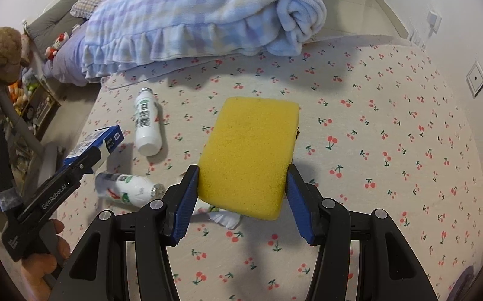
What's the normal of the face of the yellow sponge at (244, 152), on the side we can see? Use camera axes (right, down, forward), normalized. x=-0.18, y=-0.43, z=-0.89
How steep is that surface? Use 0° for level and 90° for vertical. 2 degrees
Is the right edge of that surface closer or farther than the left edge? closer
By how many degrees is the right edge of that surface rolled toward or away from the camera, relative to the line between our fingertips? 10 degrees toward
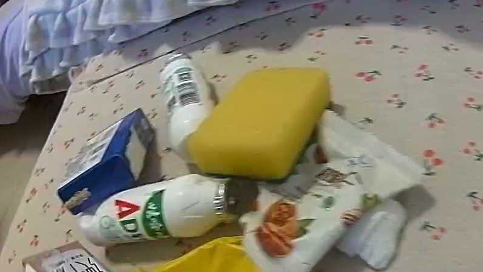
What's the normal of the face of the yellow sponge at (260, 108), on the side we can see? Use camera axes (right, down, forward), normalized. x=-0.32, y=-0.73, z=-0.60
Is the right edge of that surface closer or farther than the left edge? closer
